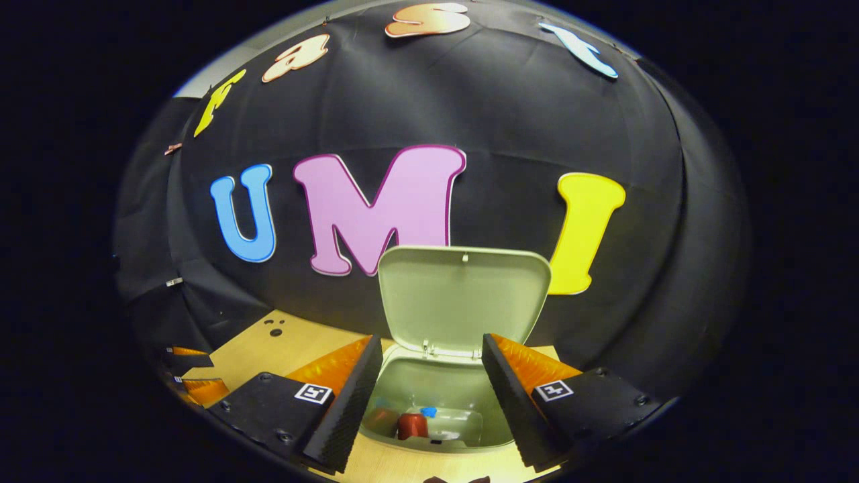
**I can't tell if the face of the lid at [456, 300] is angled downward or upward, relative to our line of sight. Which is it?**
down

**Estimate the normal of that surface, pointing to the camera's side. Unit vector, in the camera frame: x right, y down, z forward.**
(-0.21, 0.34, -0.92)

